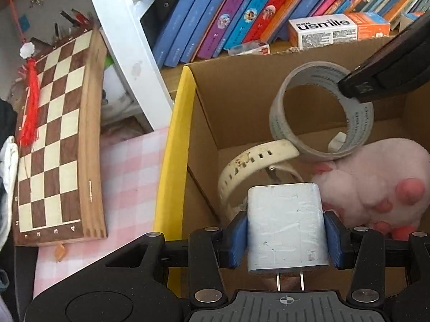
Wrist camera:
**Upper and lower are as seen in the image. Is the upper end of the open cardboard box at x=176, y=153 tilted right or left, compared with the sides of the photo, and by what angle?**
Right by 8 degrees

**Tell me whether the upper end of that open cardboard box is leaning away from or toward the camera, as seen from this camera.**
Away from the camera

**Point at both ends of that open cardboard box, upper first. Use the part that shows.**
x=192, y=67 and x=168, y=240

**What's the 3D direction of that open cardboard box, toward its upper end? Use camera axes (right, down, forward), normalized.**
[0.01, -0.76, 0.65]

